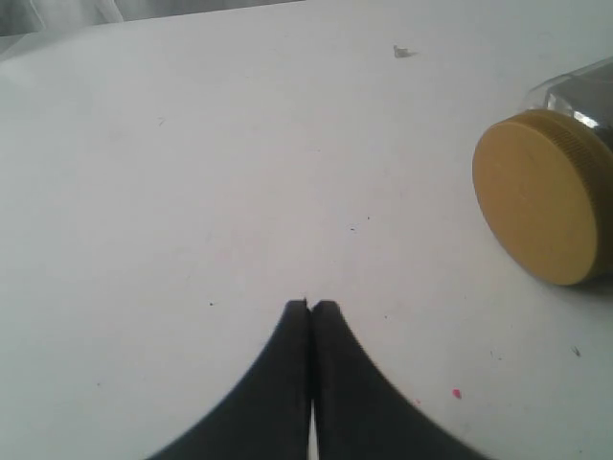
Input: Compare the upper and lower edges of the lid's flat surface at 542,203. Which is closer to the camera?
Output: Upper.
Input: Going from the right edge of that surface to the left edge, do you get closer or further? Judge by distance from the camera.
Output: Further.
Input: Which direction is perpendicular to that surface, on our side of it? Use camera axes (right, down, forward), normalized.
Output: (-0.92, 0.31, -0.22)
